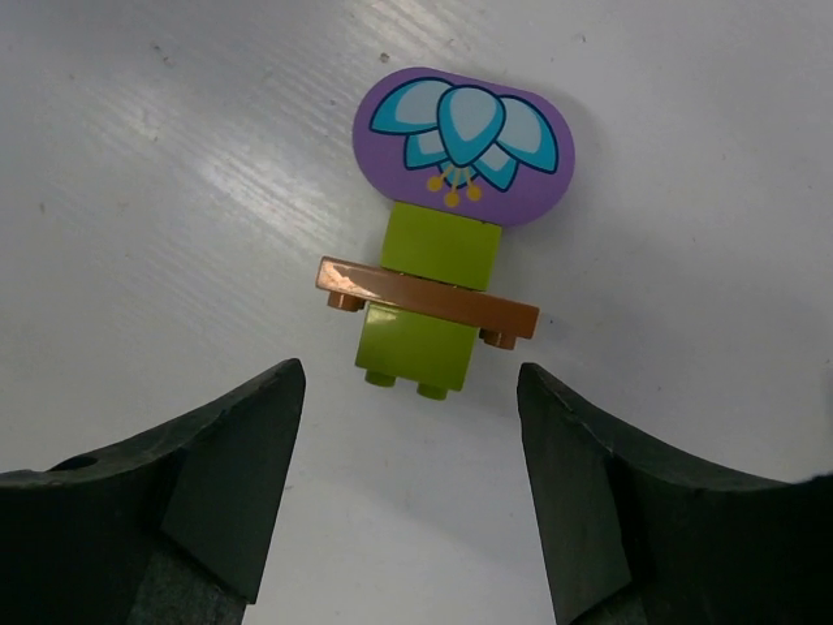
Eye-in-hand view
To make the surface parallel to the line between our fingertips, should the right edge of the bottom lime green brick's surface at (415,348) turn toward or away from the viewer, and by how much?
turn it away from the viewer by 4°
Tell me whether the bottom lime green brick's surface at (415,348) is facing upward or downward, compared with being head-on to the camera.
downward
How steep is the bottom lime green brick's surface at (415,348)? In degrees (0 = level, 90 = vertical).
7°
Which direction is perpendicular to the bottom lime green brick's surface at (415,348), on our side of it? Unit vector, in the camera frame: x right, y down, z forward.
x=-0.10, y=0.21, z=-0.97
